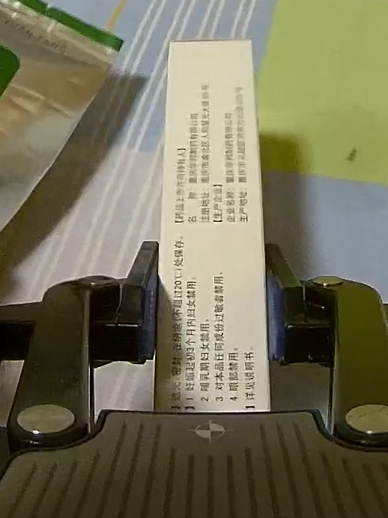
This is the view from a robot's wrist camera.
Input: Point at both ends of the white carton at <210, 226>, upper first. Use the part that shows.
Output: <208, 40> and <211, 411>
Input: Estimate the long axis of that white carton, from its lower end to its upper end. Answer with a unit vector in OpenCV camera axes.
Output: x=0.01, y=-0.94, z=0.35
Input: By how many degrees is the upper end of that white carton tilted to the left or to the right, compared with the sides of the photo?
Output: 1 deg left
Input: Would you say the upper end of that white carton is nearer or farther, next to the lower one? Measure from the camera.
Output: farther
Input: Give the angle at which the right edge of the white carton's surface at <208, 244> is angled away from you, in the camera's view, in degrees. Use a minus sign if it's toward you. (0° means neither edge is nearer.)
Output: -4
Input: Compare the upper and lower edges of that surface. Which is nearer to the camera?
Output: lower
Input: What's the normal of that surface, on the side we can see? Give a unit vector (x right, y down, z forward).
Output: x=-0.08, y=-0.35, z=-0.93
